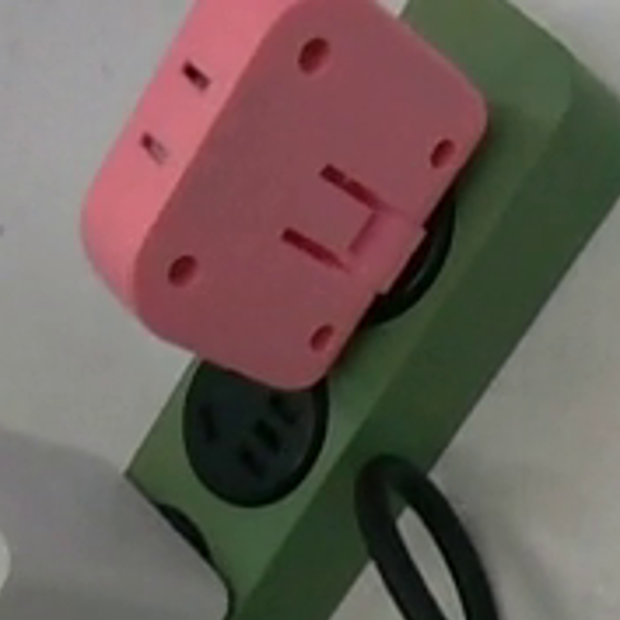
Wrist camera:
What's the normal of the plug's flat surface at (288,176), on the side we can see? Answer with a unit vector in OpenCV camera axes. (0.53, 0.50, -0.68)
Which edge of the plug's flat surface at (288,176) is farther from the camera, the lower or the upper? Lower
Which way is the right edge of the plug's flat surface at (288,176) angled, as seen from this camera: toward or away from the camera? Away
